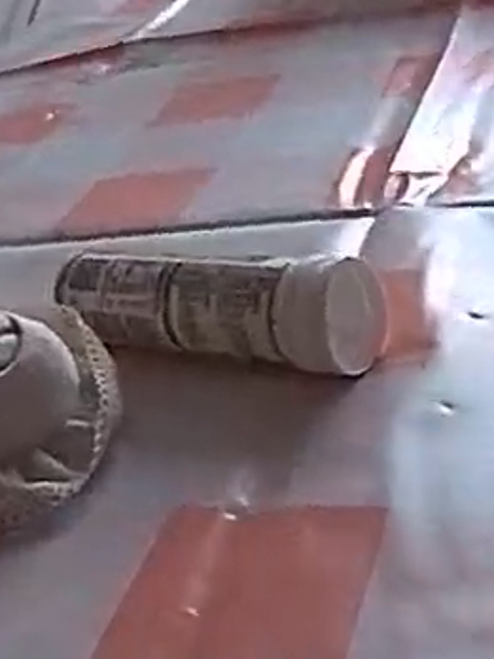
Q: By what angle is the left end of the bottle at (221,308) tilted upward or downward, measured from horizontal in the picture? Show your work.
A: Ends: left (54,298); right (387,322)
Result: 4° up
